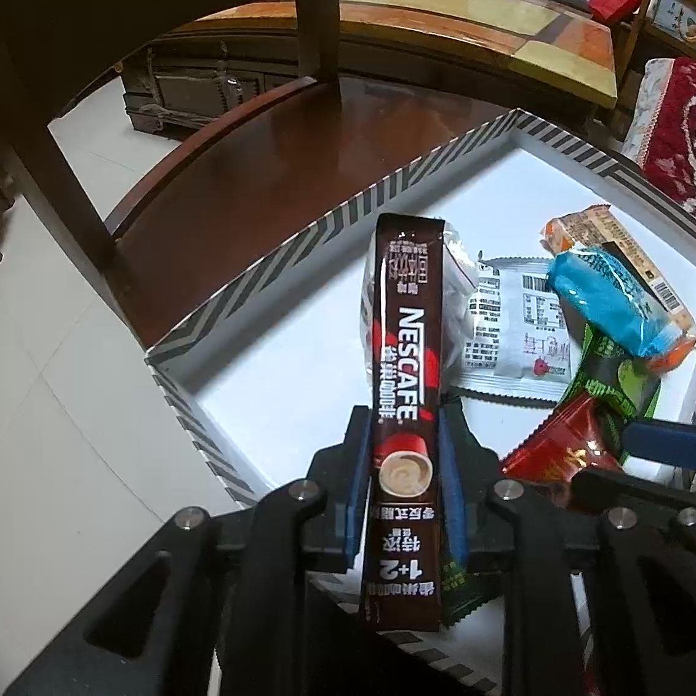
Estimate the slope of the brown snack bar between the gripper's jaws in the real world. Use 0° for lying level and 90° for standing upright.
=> 8 degrees
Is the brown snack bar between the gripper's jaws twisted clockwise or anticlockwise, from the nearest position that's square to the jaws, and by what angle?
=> 2 degrees clockwise
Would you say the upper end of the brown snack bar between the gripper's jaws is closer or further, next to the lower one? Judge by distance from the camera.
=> further
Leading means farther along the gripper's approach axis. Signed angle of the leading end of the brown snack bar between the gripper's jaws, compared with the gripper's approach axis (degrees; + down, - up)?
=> -50
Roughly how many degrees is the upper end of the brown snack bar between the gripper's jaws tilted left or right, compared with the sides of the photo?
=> 2 degrees right
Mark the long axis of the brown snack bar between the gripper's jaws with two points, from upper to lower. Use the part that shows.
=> column 410, row 214 and column 398, row 630
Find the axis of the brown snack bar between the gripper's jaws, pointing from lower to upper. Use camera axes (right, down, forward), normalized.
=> x=0.08, y=-0.94, z=0.33
